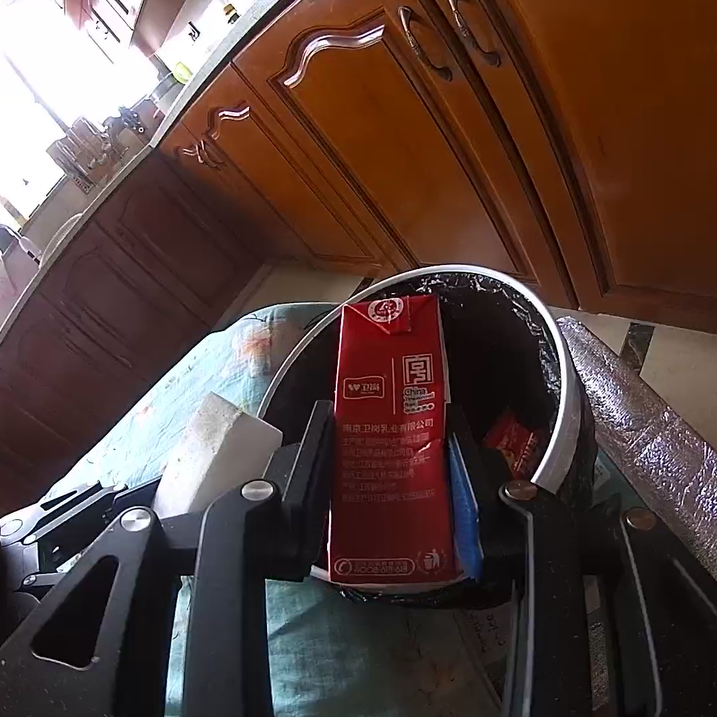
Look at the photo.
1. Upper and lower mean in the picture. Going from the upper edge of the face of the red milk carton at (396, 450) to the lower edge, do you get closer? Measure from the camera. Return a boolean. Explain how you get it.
Normal (right, down, forward): (-0.17, -0.42, -0.89)
Result: true
